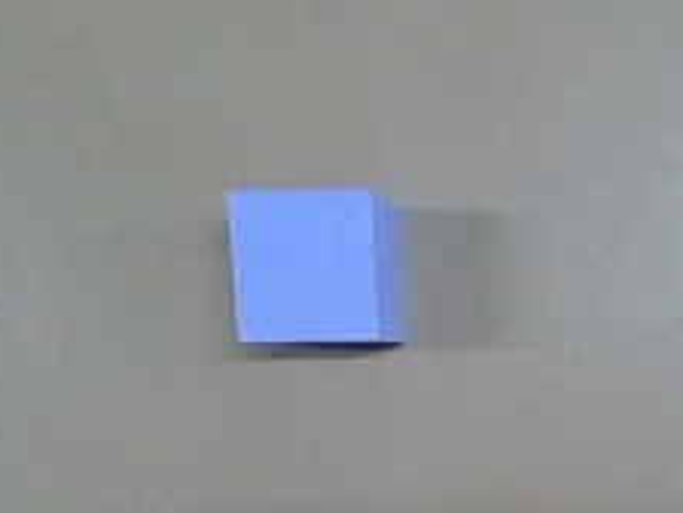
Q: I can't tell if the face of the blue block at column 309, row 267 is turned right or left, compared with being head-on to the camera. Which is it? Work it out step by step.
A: Normal (right, down, forward): x=-0.26, y=0.02, z=-0.97
Result: left
